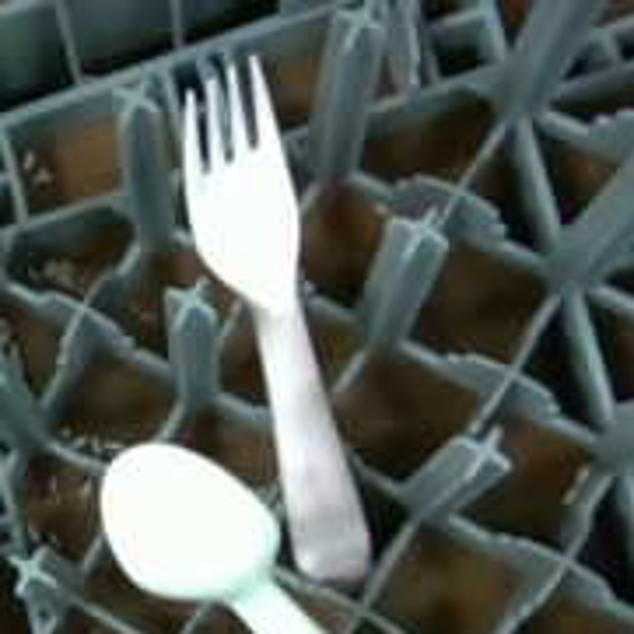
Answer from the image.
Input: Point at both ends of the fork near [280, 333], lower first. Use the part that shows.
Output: [345, 583] and [209, 67]
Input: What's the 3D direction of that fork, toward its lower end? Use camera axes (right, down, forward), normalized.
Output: (0.25, 0.90, 0.36)
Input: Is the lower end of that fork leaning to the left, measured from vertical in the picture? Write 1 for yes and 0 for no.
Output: 0
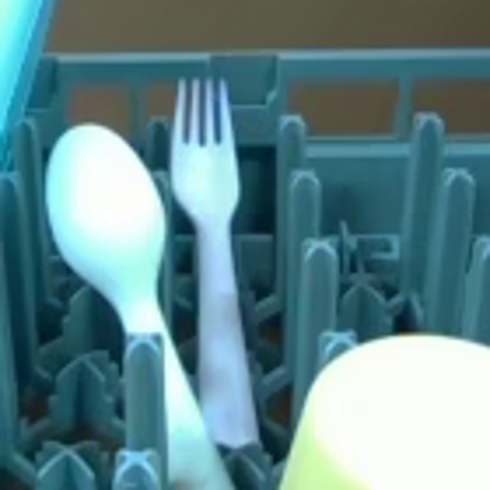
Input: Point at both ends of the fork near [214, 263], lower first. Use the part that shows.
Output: [229, 447] and [198, 80]
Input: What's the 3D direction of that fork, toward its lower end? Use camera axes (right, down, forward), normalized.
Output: (0.09, 0.90, -0.43)
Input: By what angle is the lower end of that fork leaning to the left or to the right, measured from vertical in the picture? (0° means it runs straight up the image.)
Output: right by 5°
